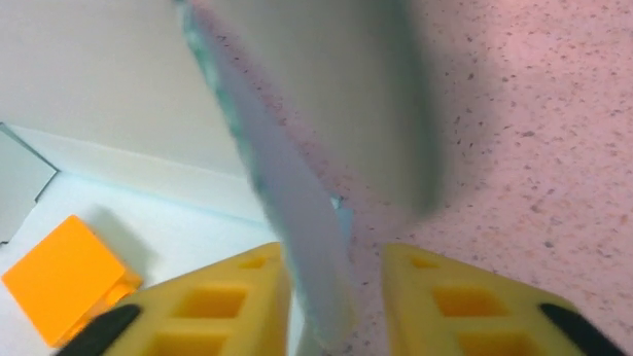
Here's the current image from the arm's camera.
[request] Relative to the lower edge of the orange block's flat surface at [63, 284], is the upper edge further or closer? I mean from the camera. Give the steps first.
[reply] Normal (right, down, forward): x=0.01, y=-0.43, z=-0.90
Result: Further.
